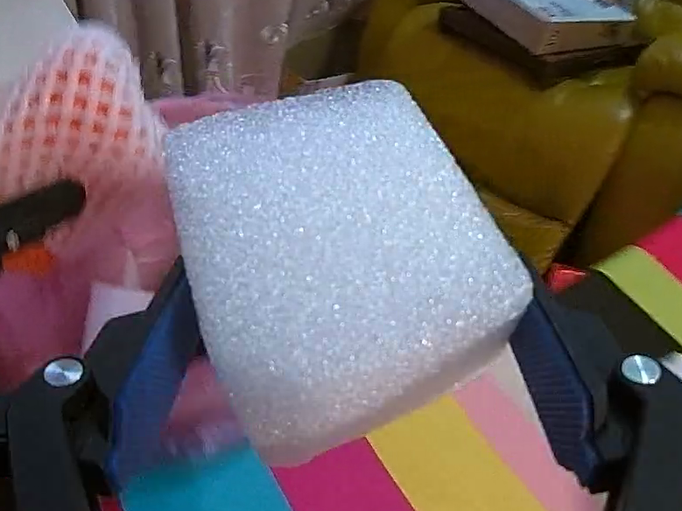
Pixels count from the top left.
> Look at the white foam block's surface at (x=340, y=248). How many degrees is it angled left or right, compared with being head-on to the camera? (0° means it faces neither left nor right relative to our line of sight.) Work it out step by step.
Normal (right, down, forward): x=0.03, y=-0.51, z=-0.86
Result: 2 degrees right
